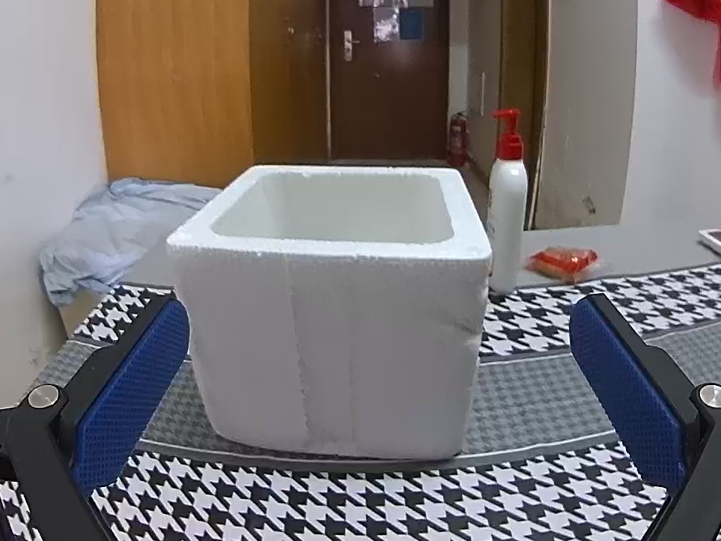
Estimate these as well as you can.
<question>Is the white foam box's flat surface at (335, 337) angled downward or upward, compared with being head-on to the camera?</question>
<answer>Down</answer>
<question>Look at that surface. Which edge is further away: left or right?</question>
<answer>Left</answer>
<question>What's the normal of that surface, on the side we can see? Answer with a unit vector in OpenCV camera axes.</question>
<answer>x=-0.08, y=0.46, z=-0.88</answer>
